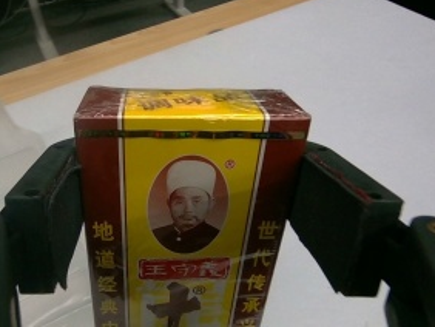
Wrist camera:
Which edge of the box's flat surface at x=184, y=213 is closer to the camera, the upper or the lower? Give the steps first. Normal (right, down, forward): [0.19, 0.47, -0.86]
Result: the upper edge
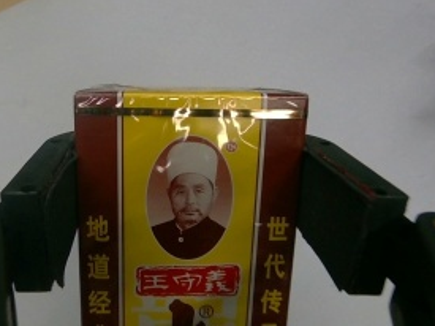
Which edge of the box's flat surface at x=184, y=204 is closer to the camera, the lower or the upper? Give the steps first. Normal (right, down, forward): [0.19, 0.18, -0.97]
Result: the upper edge
